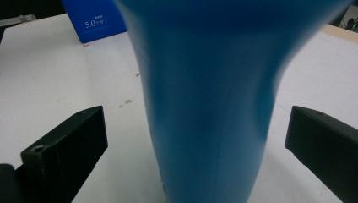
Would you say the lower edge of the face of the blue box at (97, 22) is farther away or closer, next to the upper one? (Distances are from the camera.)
Farther away.
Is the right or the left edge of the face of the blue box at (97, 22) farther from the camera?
The right edge.
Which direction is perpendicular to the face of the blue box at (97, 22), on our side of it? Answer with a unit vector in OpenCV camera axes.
x=0.49, y=0.61, z=-0.63
